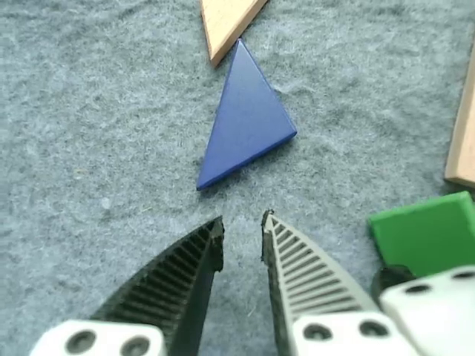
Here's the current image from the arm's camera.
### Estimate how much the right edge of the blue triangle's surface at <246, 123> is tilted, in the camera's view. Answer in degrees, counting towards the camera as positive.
3

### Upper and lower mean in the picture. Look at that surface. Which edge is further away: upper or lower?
the upper edge

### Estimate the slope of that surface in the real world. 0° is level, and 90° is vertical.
2 degrees

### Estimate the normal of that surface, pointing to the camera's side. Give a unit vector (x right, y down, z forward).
(-0.08, -0.18, -0.98)

